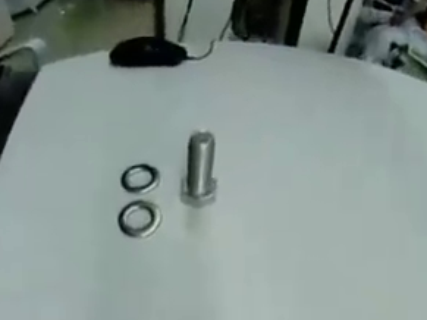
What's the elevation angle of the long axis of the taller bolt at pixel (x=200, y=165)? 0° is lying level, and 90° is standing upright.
88 degrees.
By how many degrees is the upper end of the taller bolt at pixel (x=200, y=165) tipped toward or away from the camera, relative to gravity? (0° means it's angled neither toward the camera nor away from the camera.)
Away from the camera by 1 degree.
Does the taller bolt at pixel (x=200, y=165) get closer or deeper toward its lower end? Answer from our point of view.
Deeper.
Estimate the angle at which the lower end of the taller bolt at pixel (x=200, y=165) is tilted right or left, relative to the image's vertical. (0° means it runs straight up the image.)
Left by 1 degree.
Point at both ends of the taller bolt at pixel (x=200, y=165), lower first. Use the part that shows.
(x=199, y=200) and (x=201, y=131)
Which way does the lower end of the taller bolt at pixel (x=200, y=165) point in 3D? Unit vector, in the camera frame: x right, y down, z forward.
x=-0.05, y=0.73, z=0.68
